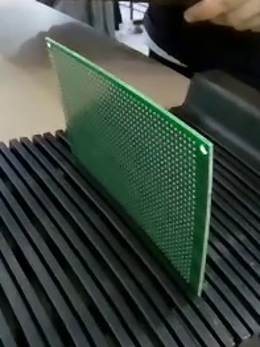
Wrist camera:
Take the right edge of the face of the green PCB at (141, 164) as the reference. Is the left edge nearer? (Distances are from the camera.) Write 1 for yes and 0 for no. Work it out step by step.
Normal (right, down, forward): x=-0.83, y=0.40, z=-0.38
Result: 0
